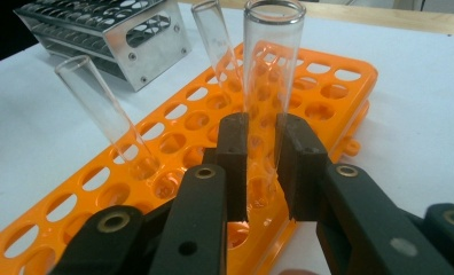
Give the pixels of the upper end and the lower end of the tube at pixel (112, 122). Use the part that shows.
(68, 59) and (151, 175)
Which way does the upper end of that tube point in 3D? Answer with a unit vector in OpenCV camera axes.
x=-0.22, y=-0.71, z=-0.67
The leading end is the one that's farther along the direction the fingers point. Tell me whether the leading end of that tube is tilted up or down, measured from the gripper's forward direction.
down
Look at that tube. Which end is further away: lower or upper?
the lower end
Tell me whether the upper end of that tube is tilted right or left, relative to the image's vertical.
left
